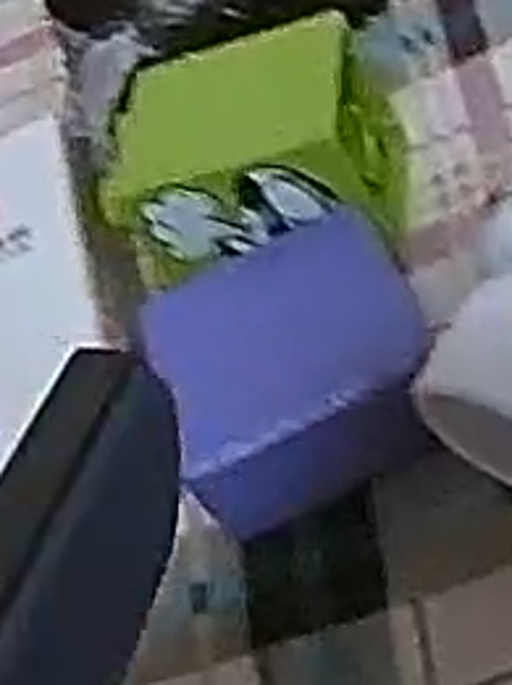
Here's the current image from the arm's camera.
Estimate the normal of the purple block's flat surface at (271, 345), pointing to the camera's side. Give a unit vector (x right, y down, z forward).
(-0.42, -0.62, -0.67)
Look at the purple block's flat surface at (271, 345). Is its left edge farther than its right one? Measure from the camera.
yes
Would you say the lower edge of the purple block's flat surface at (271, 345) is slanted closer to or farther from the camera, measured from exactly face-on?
closer to the camera
